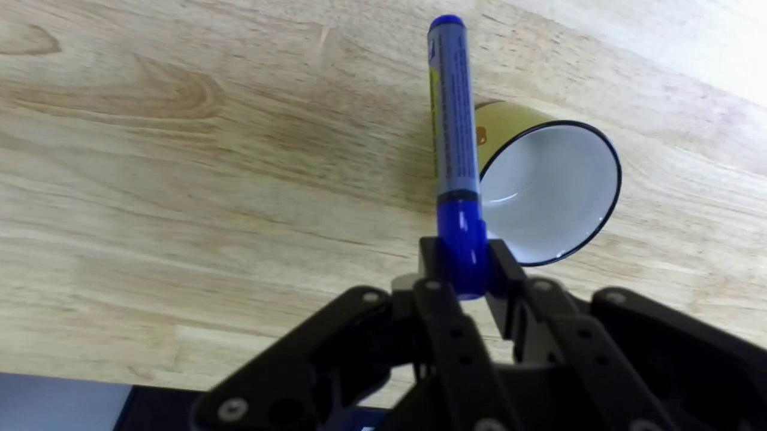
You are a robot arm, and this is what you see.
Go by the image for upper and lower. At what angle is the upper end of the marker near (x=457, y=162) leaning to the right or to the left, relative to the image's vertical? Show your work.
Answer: Ends: upper (x=444, y=15); lower (x=469, y=299)
Result: 5 degrees left
